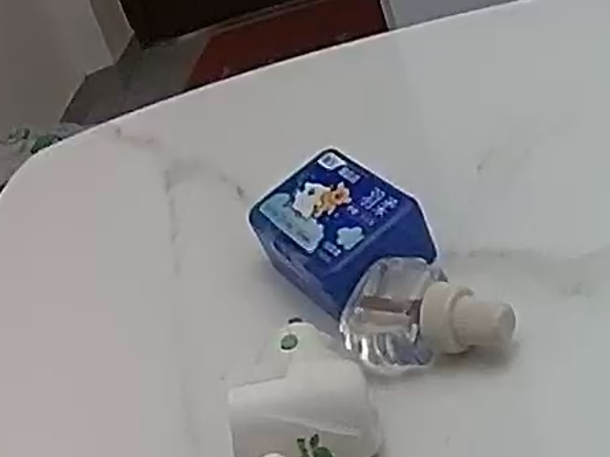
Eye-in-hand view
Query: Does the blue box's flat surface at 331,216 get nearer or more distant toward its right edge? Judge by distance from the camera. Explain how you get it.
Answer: Normal (right, down, forward): (-0.41, -0.73, -0.54)
Result: Nearer
